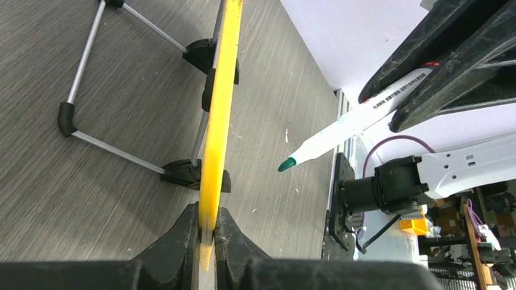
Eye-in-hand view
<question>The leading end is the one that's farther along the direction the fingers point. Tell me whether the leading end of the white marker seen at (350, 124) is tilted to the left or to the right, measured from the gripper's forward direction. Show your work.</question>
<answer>Ends: right (440, 65); left (279, 171)
Axis, left to right (right, down, forward): (0.80, -0.50, 0.33)
Fingers: (-0.10, -0.70, 0.70)
Result: to the right</answer>
